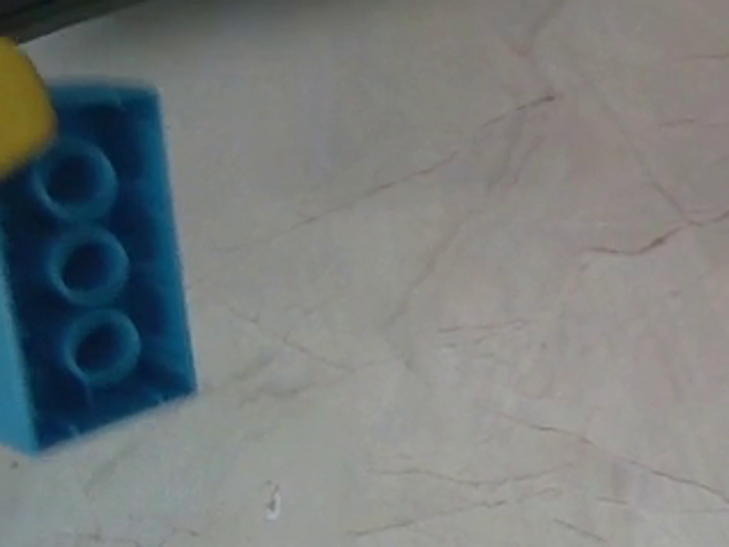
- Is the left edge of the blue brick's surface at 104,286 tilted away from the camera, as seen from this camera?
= No
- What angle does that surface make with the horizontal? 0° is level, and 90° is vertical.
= 83°
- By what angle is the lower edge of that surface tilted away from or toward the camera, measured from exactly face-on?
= Away by 7°
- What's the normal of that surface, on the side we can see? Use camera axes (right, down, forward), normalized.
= (0.61, 0.10, -0.79)
